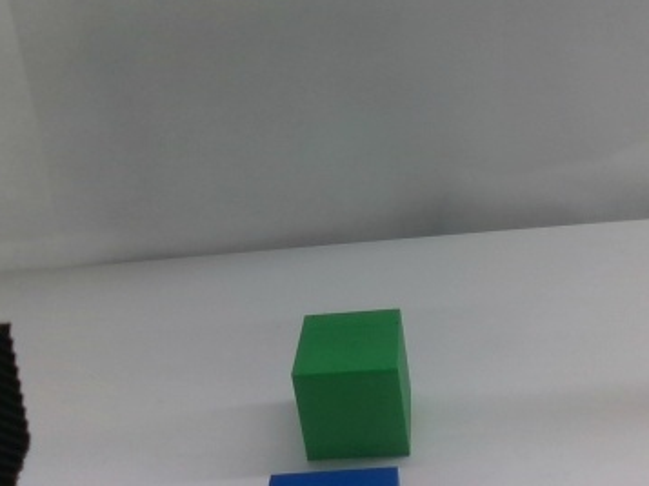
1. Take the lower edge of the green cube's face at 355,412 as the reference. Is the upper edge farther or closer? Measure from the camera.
closer
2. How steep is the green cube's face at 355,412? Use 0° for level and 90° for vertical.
84°
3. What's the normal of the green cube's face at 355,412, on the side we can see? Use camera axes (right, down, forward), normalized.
x=-0.04, y=0.53, z=-0.84
